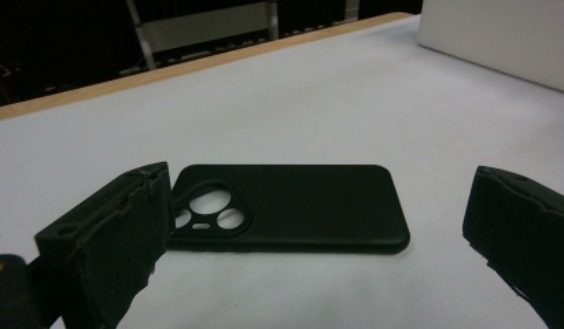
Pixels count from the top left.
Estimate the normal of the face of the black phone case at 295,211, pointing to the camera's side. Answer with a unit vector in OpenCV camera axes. (-0.05, -0.76, -0.64)
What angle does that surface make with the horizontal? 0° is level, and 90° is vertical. 0 degrees
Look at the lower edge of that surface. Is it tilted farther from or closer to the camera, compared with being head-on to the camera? Closer
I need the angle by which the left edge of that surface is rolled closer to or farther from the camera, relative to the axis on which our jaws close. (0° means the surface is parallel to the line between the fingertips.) Farther by 2 degrees
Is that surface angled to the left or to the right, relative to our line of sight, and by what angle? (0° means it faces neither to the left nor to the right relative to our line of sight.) Left by 1 degree
